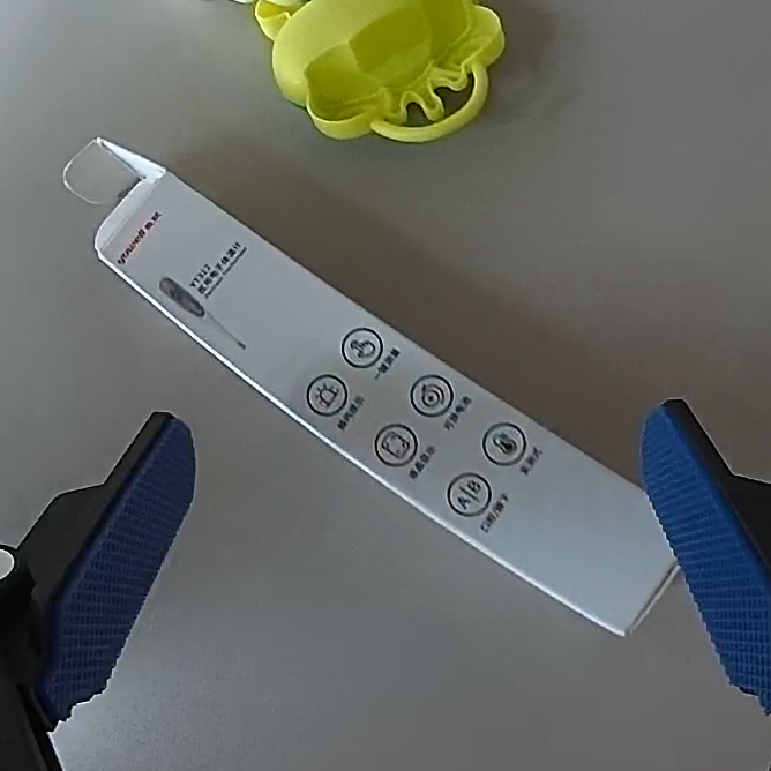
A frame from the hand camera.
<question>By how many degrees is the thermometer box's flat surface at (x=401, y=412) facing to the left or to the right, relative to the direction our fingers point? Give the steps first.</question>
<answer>Normal (right, down, forward): (-0.15, -0.15, -0.98)
Fingers: (0.04, -0.45, 0.89)
Result: To the left by 8°.</answer>
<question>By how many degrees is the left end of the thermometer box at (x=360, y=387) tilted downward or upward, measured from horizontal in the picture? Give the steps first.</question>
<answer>Ends: left (x=75, y=156); right (x=660, y=593)
Result: Upward by 37°.</answer>
